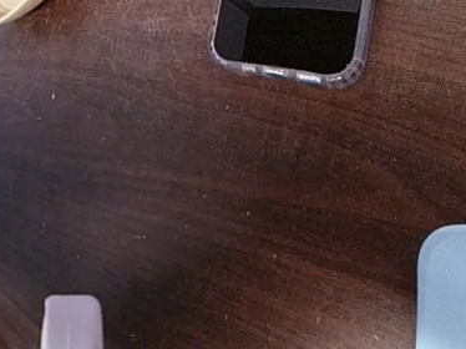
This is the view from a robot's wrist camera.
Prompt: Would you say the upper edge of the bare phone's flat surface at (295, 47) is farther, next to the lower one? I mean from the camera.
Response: yes

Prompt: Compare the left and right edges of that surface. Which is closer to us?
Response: the right edge

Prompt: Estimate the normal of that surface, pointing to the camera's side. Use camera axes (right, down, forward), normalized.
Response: [-0.50, -0.12, -0.86]

